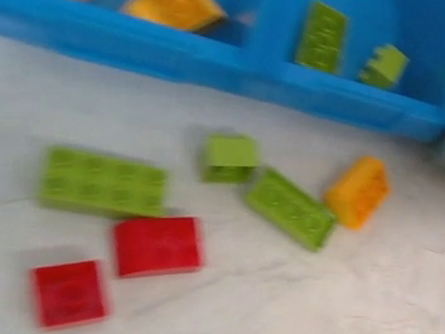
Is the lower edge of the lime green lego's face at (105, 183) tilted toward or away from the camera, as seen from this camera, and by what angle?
toward by 18°
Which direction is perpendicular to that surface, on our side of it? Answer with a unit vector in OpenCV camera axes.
x=0.22, y=-0.34, z=-0.91
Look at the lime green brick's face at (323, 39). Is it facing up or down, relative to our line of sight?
up
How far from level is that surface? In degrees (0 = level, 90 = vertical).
2°
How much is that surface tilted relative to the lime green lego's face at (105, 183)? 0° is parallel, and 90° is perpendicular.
3°
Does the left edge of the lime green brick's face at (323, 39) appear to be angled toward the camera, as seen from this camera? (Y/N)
Y
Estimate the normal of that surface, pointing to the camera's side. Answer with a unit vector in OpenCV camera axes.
x=0.25, y=-0.38, z=-0.89
